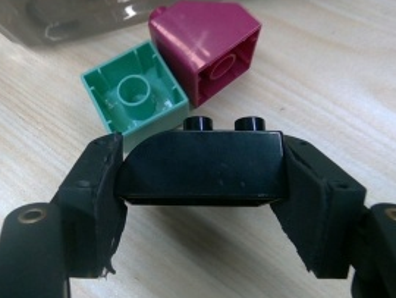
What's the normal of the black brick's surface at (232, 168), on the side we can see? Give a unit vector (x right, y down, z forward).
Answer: x=0.23, y=-0.30, z=-0.93
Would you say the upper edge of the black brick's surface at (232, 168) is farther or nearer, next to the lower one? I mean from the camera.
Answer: Farther
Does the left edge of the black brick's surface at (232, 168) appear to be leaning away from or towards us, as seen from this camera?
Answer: Towards us
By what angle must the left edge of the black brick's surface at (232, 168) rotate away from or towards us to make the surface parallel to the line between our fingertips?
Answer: Turn it away from us by 8 degrees
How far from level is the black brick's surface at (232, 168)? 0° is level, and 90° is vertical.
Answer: 14 degrees
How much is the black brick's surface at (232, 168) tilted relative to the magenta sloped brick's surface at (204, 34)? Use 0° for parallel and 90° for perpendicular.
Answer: 14 degrees
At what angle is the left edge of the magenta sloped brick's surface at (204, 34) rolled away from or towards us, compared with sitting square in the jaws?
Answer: Away from us by 6 degrees
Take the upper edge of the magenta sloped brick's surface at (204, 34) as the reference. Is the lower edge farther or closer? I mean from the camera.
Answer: Closer
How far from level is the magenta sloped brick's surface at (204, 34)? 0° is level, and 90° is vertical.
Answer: 1 degree
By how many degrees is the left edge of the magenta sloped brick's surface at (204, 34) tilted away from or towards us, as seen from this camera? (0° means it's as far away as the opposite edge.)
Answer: 0 degrees
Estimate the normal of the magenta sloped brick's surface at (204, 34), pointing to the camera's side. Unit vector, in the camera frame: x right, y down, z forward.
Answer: x=-0.01, y=-0.26, z=-0.96
